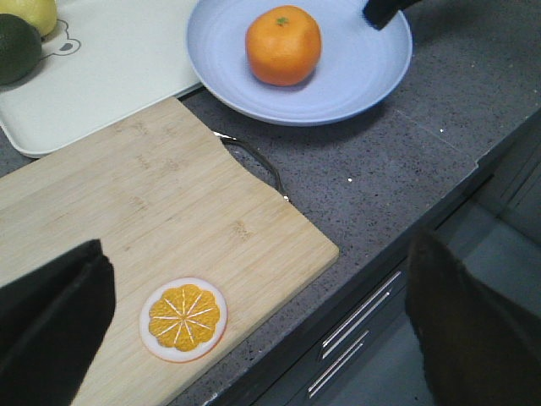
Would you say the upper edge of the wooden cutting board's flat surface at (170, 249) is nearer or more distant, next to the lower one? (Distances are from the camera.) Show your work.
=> Normal (right, down, forward): (0.01, -0.60, -0.80)
Result: More distant
